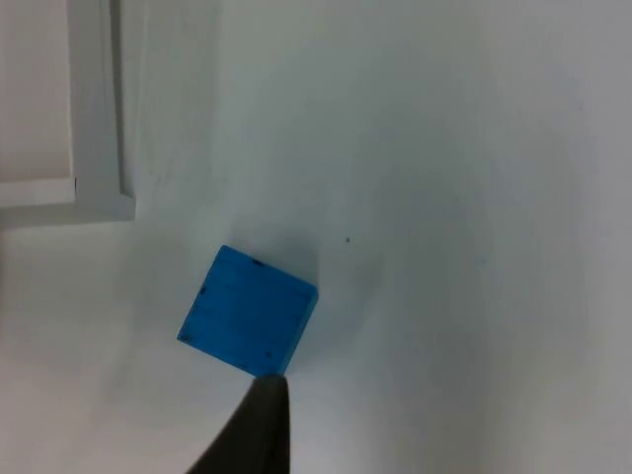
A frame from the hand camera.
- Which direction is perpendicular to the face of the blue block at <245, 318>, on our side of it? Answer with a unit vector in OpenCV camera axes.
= [-0.05, -0.22, -0.97]
